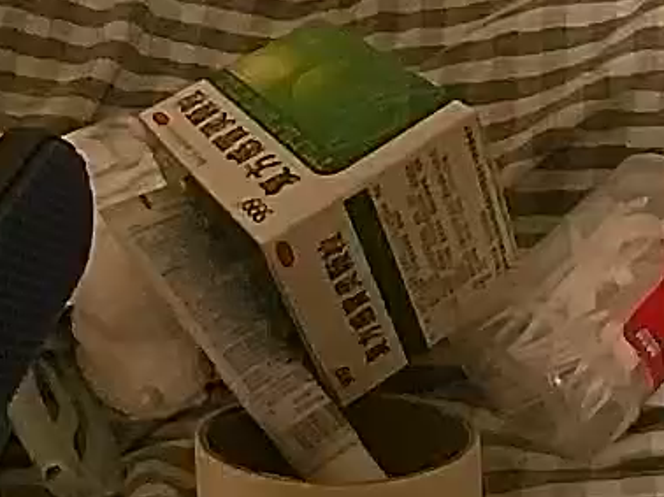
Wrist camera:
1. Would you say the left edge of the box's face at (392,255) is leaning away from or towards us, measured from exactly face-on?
towards
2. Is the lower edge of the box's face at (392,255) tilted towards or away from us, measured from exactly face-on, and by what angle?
away by 20°
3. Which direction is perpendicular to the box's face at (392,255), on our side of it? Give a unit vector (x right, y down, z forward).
(0.46, 0.30, -0.84)
